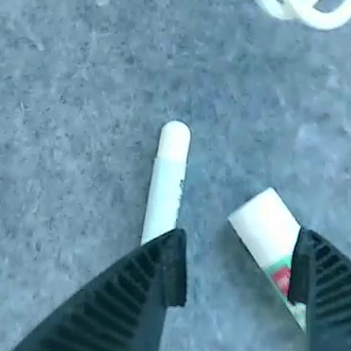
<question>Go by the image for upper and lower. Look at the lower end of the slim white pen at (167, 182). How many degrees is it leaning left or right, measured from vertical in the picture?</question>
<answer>10 degrees left</answer>
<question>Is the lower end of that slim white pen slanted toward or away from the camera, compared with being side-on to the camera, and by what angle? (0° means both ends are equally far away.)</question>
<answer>4 degrees toward the camera</answer>
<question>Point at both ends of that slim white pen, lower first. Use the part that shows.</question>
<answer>(156, 246) and (178, 121)</answer>
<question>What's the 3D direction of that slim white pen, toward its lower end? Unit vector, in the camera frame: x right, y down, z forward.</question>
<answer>x=-0.17, y=0.98, z=-0.08</answer>
